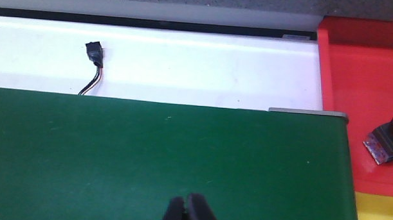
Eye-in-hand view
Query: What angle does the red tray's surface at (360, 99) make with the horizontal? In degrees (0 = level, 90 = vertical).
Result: 1°
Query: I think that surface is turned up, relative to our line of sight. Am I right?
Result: yes
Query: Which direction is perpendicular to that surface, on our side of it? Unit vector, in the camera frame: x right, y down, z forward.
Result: (0.00, -0.55, -0.83)
